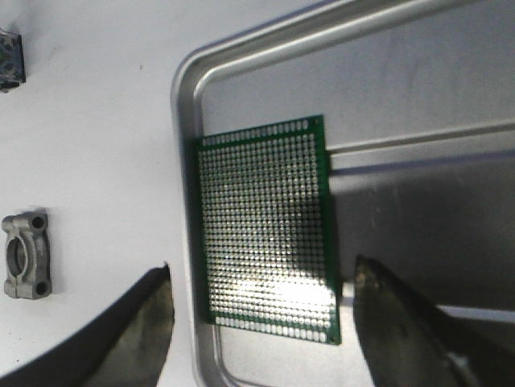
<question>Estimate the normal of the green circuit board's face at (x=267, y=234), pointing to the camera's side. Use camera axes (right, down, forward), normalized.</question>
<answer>(-0.56, 0.06, -0.82)</answer>
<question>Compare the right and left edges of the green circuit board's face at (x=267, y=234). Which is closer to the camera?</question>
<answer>The right edge</answer>
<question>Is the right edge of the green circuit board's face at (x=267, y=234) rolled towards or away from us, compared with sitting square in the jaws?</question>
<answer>Towards us</answer>
